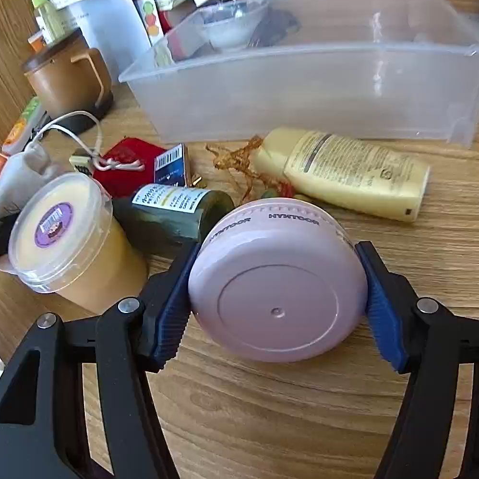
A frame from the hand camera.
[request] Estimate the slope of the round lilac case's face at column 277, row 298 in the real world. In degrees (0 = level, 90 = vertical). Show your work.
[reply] Normal (right, down, forward): [-0.12, 0.43, -0.89]
Up: [-0.28, -0.51, -0.81]
Result: 57 deg.
